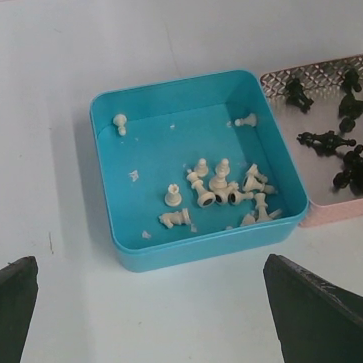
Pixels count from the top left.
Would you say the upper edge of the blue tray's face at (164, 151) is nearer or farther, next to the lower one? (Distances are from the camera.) Farther.
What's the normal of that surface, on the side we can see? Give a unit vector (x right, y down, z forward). x=0.01, y=-0.51, z=-0.86
